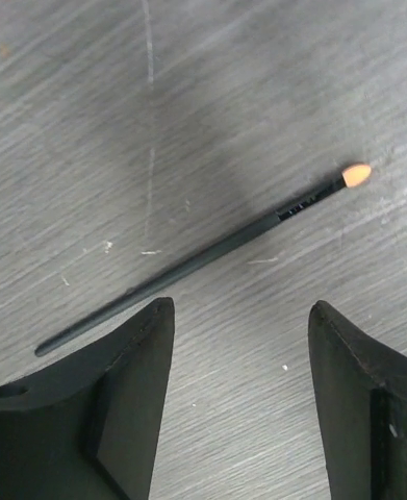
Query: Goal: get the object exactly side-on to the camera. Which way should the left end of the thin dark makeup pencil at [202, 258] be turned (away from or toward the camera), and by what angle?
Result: turn it toward the camera by 17 deg
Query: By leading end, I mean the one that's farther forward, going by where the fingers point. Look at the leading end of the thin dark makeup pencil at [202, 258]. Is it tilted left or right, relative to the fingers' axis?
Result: right
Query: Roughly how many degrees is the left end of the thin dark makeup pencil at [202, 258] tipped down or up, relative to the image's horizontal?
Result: down by 29 deg
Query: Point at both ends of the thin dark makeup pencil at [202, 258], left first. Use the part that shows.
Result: [34, 351] and [359, 171]
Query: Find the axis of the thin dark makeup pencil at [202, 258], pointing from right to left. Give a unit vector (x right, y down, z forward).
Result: x=-0.85, y=0.48, z=0.24
